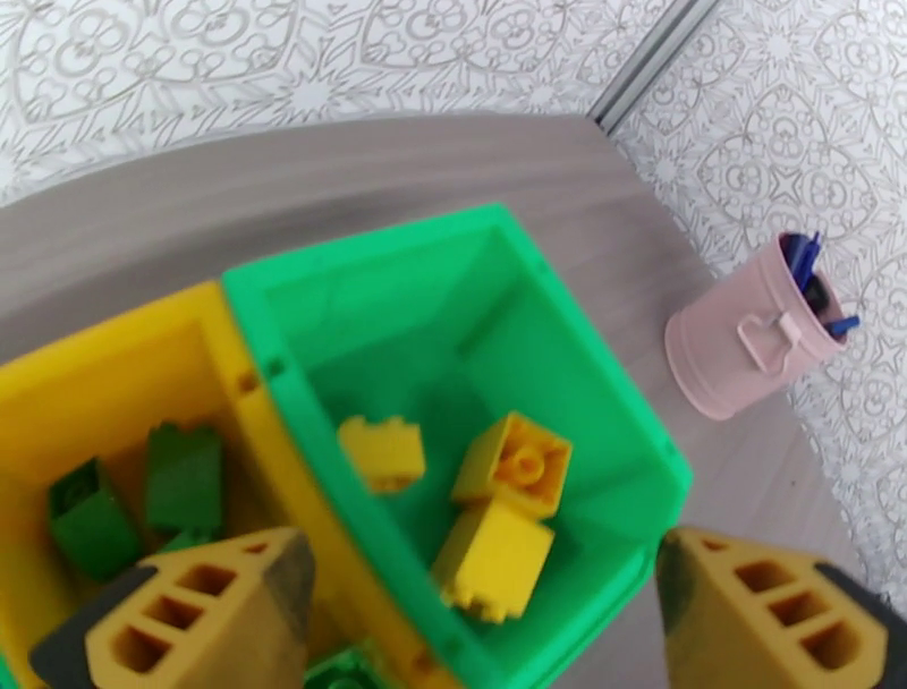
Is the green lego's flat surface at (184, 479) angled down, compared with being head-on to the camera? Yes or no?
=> no
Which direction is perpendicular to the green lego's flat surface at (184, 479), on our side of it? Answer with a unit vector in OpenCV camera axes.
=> [0.37, -0.50, -0.78]
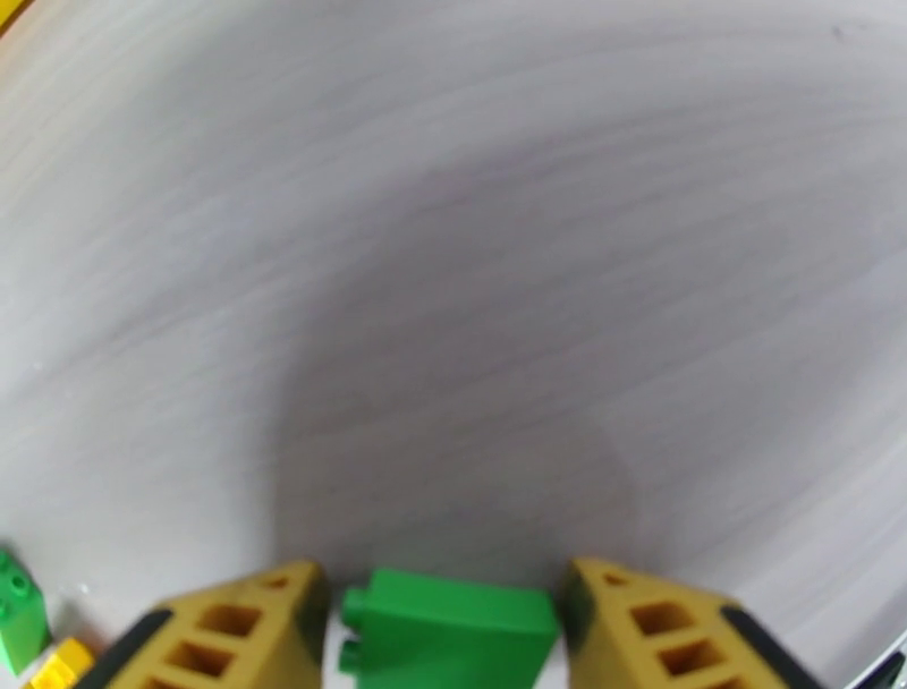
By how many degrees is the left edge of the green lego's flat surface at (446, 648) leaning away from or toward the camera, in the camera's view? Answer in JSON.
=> {"direction": "away", "degrees": 2}
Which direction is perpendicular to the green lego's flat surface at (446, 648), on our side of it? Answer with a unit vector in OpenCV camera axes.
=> [-0.02, 0.07, -1.00]
